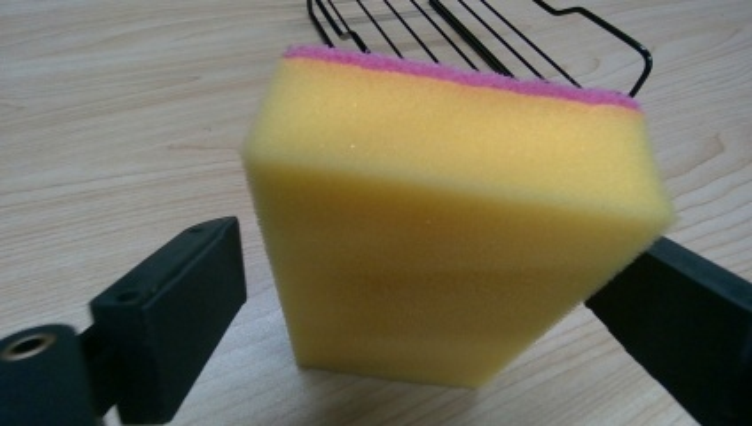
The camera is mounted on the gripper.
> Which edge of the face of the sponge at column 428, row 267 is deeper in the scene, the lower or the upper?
The lower edge.
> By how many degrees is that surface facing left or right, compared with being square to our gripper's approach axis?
Left by 7 degrees.
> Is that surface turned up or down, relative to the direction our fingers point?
Down.
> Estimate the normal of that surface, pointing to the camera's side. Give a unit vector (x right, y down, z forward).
x=-0.10, y=0.78, z=-0.62
